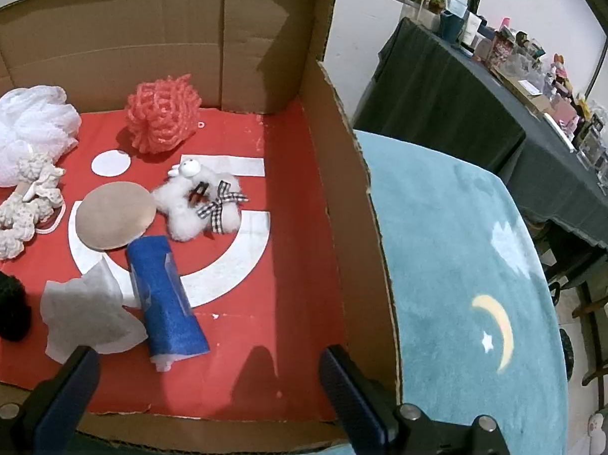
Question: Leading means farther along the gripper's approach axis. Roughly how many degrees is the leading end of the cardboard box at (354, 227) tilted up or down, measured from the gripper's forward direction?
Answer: up by 47°

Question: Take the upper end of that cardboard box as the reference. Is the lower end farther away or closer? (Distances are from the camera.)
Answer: closer

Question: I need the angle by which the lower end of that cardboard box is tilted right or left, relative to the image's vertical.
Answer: right by 12°

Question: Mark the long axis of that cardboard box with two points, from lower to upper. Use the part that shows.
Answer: (373, 398) and (303, 63)

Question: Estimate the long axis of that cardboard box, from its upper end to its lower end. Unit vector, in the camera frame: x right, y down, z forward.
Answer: x=0.09, y=0.82, z=-0.57

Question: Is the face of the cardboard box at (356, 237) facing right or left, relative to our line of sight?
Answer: left

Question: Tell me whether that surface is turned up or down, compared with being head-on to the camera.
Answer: up

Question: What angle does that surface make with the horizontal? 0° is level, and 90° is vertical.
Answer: 90°

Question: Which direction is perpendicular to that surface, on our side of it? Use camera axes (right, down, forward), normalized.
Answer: x=-0.95, y=-0.10, z=-0.28

